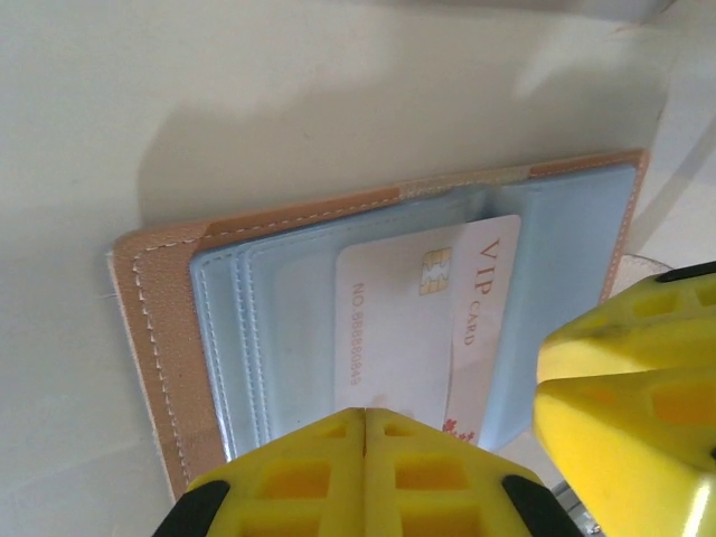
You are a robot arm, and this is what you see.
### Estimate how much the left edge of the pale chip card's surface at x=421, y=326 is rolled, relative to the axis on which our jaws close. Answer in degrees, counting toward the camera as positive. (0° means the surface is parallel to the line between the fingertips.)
32

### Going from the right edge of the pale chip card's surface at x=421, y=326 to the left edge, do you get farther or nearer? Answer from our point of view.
Nearer

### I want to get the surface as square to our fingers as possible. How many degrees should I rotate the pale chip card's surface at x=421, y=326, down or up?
0°

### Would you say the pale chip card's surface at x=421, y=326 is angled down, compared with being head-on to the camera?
Yep

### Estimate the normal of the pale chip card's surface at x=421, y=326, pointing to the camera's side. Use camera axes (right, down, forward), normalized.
[0.52, 0.36, -0.78]

